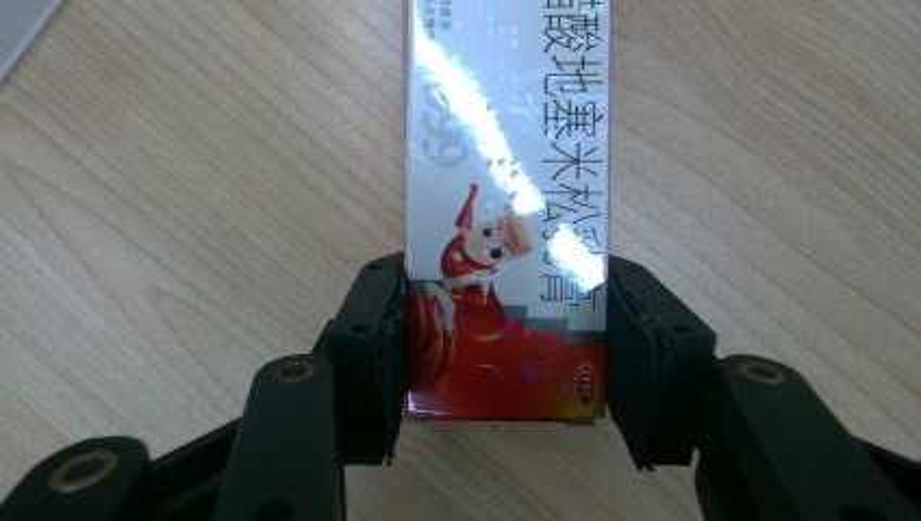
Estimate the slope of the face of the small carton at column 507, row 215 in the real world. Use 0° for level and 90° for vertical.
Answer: 3°
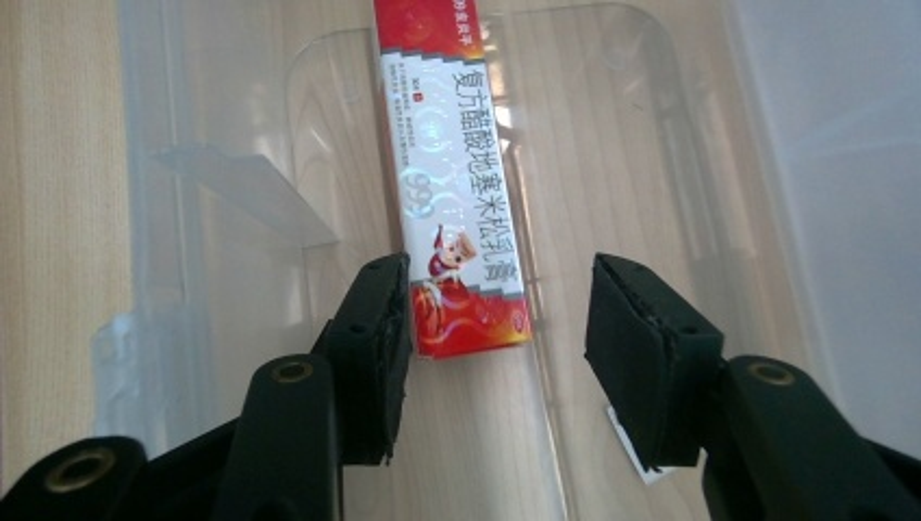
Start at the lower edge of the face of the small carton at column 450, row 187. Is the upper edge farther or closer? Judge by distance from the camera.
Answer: farther
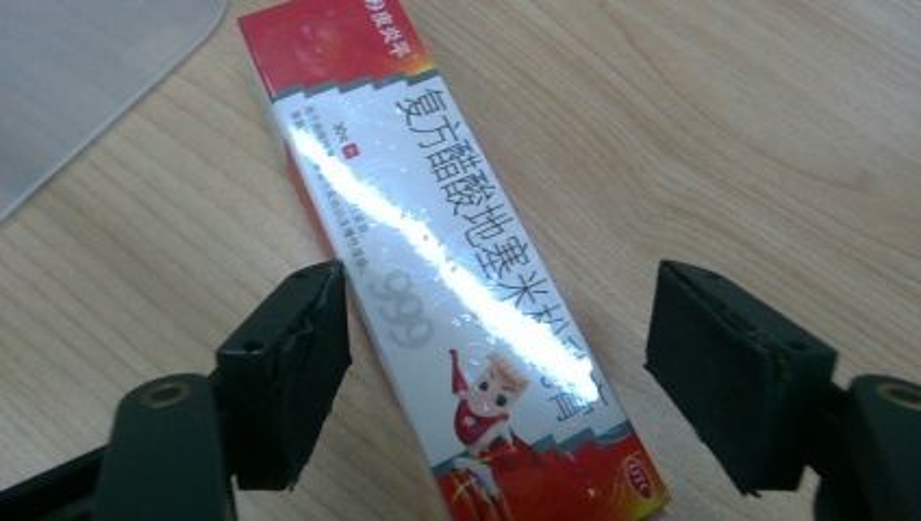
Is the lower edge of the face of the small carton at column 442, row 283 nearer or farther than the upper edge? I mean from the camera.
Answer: nearer
